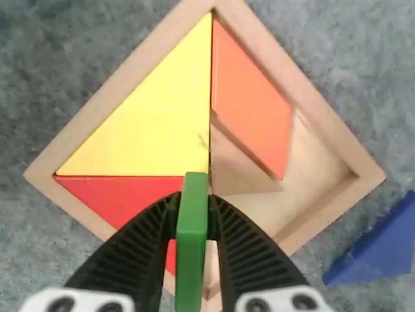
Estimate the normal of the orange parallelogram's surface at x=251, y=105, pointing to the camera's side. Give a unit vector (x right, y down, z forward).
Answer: x=0.12, y=0.28, z=-0.95
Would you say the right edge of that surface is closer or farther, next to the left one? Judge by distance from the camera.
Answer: Farther.
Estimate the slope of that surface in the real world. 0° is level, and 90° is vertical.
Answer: 4°.
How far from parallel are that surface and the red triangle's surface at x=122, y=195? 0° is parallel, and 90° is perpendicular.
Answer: 3°.
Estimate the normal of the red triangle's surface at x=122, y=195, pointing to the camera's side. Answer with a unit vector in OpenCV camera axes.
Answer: x=0.08, y=0.32, z=-0.94
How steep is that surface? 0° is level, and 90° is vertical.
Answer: 4°.
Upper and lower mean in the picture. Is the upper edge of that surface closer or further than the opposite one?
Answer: Closer.
